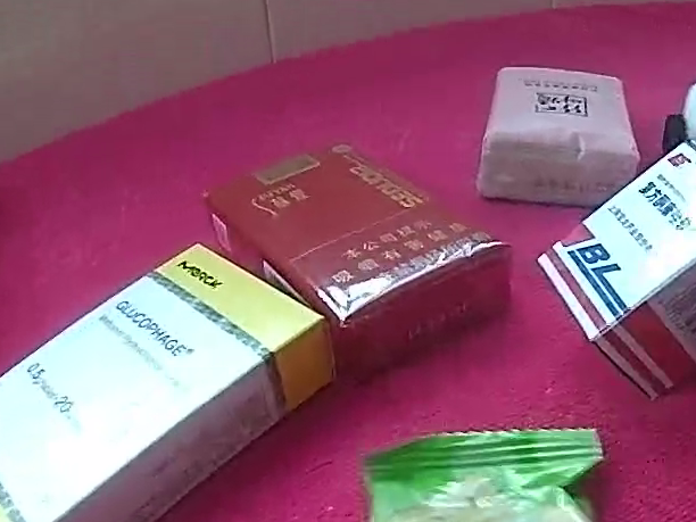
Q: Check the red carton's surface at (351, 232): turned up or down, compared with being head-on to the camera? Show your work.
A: Normal (right, down, forward): [-0.12, -0.81, -0.58]
Result: Up
